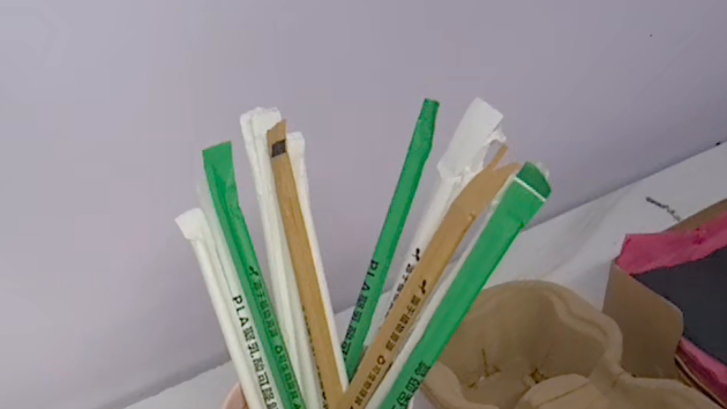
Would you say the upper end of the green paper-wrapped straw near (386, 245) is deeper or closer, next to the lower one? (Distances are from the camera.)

Closer.

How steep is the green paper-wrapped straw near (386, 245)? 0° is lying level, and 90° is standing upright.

60 degrees.

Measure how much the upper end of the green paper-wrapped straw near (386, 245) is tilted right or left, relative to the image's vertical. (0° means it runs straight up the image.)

Right by 19 degrees.

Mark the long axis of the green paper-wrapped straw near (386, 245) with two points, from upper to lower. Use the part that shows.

(436, 100) and (343, 372)

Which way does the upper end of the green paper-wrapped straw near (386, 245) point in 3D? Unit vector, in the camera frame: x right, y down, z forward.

x=0.29, y=-0.94, z=-0.19

